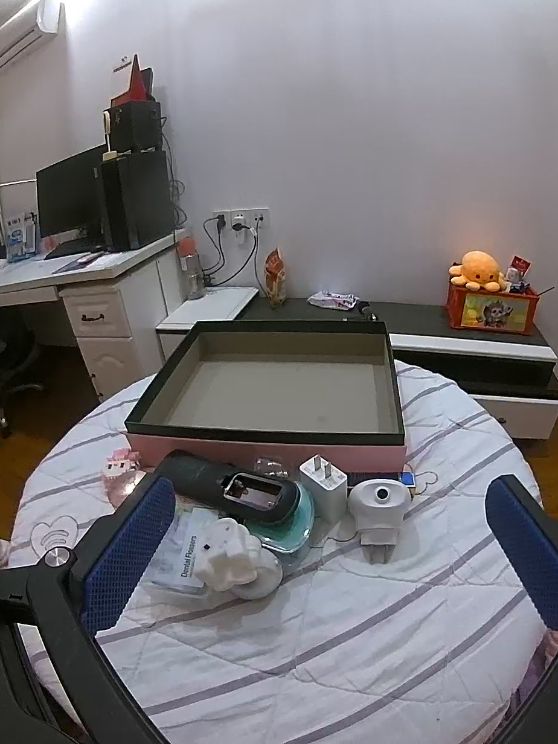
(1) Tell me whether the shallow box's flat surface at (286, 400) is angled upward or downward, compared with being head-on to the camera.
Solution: Up
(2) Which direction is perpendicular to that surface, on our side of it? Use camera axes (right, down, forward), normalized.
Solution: [-0.09, -0.83, -0.55]
